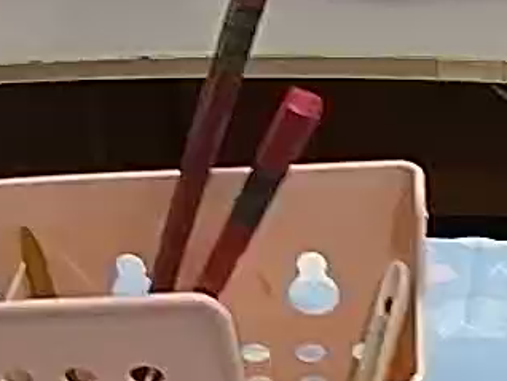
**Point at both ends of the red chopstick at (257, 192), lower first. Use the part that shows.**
(205, 294) and (310, 91)

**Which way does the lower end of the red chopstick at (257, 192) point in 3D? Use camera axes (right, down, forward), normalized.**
x=-0.30, y=0.60, z=0.74

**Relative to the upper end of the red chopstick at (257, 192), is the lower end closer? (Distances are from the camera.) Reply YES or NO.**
NO

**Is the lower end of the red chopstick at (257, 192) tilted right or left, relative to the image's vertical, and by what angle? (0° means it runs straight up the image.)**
27° left

